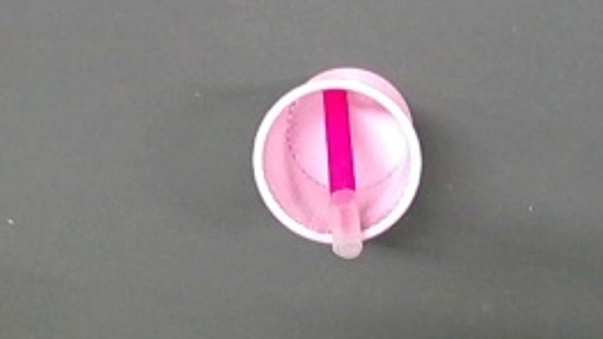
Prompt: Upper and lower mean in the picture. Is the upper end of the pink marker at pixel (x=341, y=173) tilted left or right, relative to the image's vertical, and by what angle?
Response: 4° left

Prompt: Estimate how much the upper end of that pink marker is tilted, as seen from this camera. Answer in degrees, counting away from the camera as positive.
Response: 40

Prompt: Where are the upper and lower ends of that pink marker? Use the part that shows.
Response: (x=334, y=89) and (x=347, y=258)

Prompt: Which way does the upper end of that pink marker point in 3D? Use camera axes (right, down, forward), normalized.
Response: [-0.03, -0.77, 0.64]

